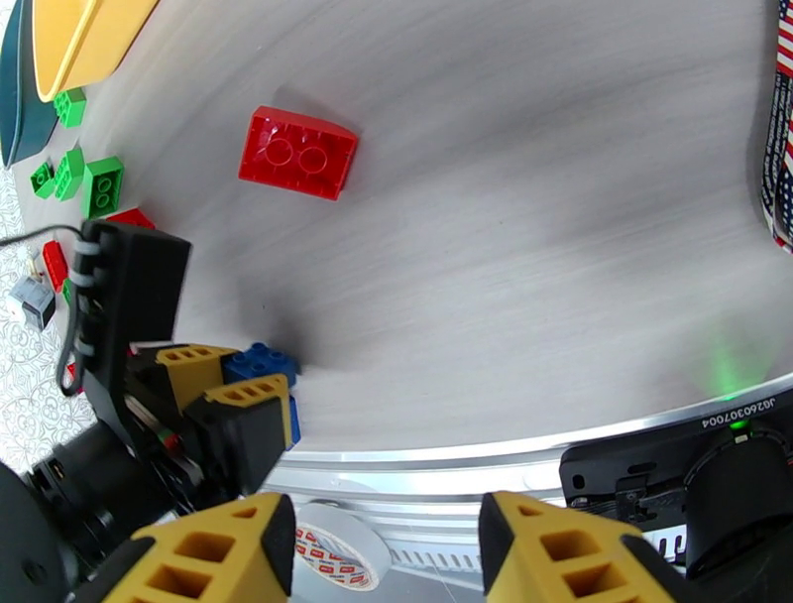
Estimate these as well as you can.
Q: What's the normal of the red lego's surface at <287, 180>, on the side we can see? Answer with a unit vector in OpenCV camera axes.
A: [0.16, 0.54, -0.83]
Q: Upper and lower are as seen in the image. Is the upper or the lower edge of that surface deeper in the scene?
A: Lower
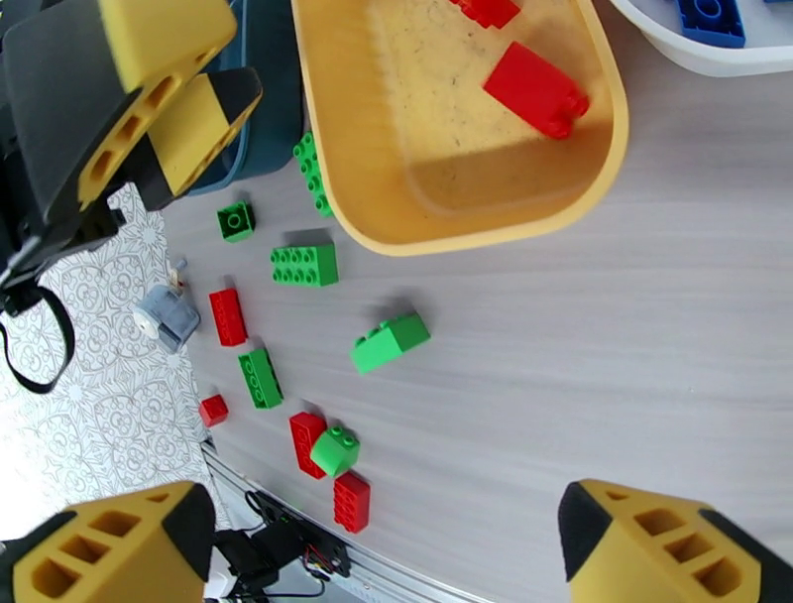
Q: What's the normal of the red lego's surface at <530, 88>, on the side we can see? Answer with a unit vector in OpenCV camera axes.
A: [-0.59, 0.27, -0.76]
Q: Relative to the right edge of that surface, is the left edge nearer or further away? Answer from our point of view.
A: Further away
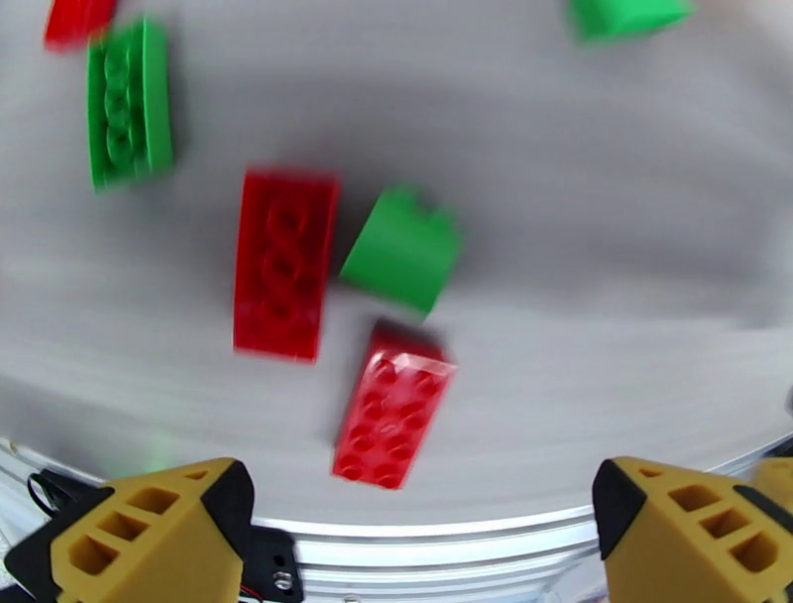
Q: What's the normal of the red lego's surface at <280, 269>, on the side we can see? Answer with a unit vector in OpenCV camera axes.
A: [0.14, 0.25, -0.96]
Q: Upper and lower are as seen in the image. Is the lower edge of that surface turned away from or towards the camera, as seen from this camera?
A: Away
